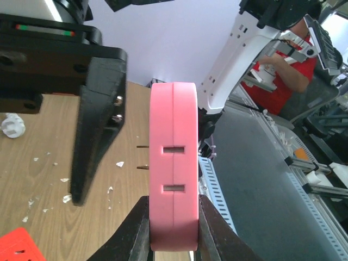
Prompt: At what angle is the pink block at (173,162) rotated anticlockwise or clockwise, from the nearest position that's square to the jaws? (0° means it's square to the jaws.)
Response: 2° clockwise

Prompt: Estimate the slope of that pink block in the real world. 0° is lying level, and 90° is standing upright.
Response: 39°

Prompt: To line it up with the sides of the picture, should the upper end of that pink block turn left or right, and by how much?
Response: Turn it 1° left

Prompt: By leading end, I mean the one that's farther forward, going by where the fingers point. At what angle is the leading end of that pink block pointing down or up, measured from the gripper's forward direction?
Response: 60° up

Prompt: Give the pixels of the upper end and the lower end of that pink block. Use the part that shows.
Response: (174,82) and (172,251)

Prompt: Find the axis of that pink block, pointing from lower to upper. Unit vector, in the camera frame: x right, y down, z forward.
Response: [0.01, -1.00, 0.09]

